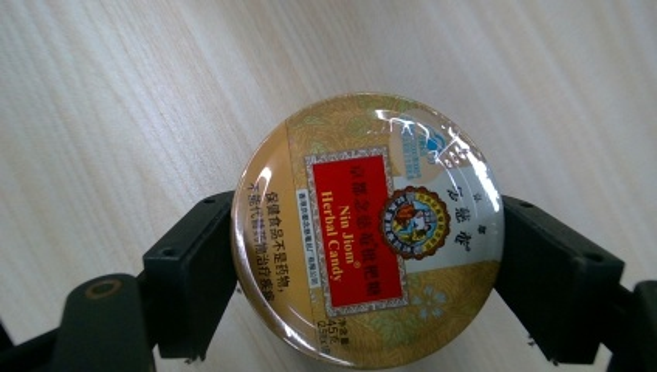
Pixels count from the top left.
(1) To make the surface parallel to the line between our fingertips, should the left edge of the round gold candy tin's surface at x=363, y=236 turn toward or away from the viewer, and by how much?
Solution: Turn it away from the viewer by 1 deg
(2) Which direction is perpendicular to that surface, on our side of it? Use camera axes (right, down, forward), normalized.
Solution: x=0.02, y=0.00, z=-1.00
